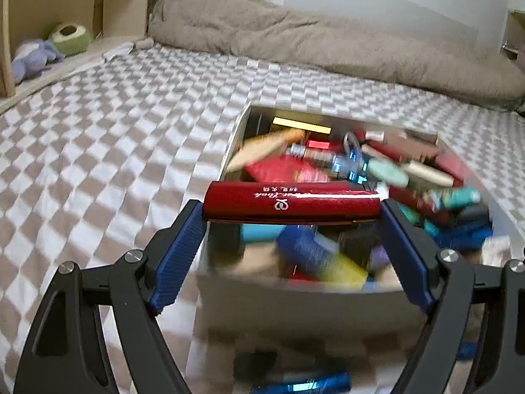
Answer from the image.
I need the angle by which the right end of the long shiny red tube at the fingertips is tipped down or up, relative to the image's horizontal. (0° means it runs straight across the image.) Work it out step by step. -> Ends: right <379, 202>; left <202, 202>
Result: 0 degrees
